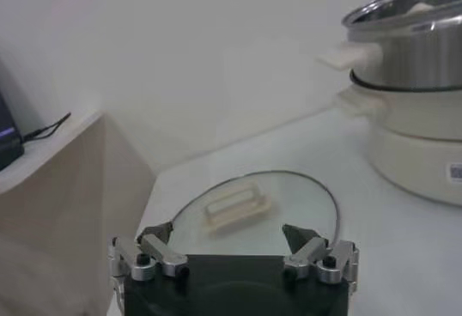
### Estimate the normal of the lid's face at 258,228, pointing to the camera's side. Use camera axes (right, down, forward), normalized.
[-0.32, -0.83, -0.45]

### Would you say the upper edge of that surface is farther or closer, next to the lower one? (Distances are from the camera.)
farther

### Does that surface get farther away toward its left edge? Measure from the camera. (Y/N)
Y

